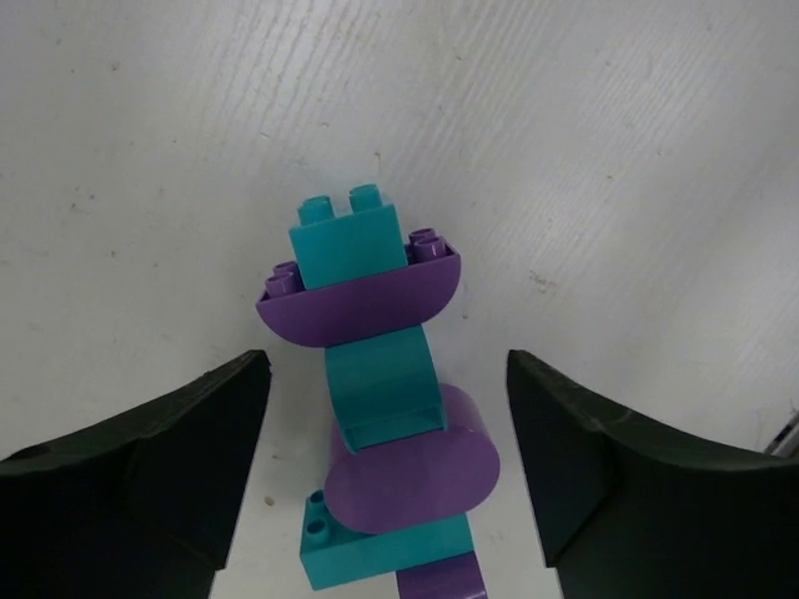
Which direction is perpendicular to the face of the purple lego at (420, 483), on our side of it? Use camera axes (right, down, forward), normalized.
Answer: x=0.08, y=0.32, z=-0.94
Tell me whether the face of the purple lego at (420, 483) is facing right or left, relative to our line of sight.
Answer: right
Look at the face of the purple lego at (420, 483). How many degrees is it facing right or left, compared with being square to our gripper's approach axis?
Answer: right by 6 degrees
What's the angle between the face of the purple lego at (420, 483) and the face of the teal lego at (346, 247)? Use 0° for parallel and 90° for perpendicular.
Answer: 4 degrees
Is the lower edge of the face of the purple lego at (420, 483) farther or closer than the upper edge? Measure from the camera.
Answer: farther
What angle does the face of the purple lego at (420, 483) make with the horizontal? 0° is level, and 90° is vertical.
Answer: 1 degree
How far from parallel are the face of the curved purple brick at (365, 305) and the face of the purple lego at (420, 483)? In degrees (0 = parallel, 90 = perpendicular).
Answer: 2 degrees
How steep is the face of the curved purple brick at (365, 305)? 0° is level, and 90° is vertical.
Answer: 2 degrees
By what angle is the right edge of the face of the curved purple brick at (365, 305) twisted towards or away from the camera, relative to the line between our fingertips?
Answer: away from the camera by 6 degrees
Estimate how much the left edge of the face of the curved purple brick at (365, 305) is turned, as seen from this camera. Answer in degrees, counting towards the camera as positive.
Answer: 2
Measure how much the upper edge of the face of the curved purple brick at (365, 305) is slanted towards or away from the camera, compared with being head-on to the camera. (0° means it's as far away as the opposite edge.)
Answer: towards the camera by 21 degrees
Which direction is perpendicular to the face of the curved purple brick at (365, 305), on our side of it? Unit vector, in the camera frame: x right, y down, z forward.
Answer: x=0.09, y=0.35, z=-0.93
